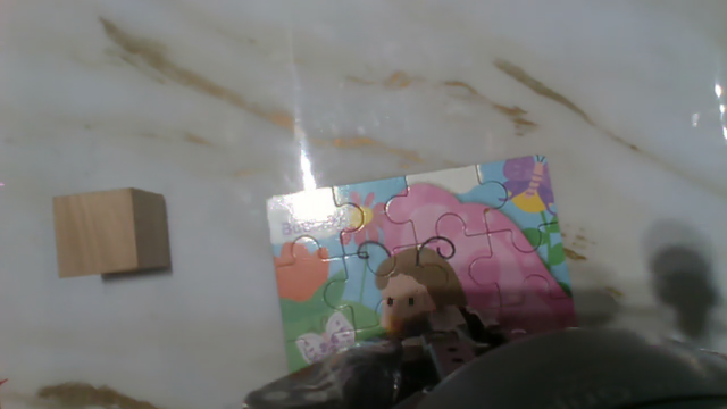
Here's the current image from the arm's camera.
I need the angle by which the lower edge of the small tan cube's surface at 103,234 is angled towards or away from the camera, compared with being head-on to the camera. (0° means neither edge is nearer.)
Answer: away by 3°
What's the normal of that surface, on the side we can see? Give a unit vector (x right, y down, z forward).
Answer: [0.02, -0.01, -1.00]
